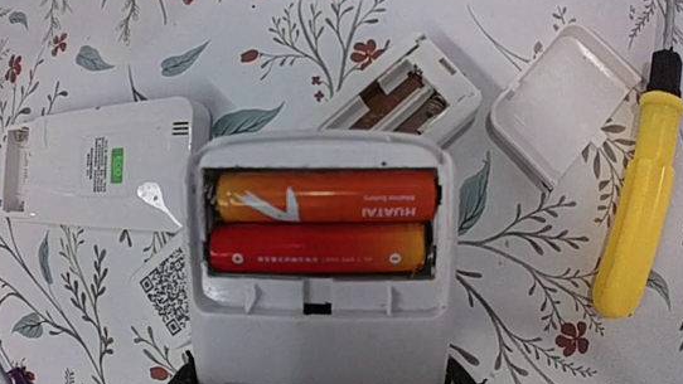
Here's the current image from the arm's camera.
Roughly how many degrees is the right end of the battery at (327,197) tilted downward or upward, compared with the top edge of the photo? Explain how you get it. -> Ends: right (437,198); left (216,195)
Result: down by 1°
